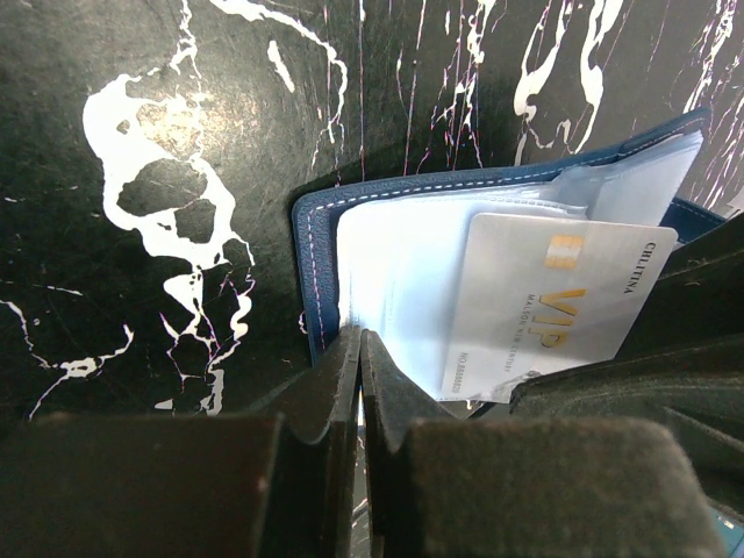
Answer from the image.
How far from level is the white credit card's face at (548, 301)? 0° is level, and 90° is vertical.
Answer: 51°
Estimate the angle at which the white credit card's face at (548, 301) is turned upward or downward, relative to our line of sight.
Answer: down by 41°
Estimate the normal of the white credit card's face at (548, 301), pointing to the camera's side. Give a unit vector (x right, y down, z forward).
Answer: (-0.19, 0.62, -0.76)
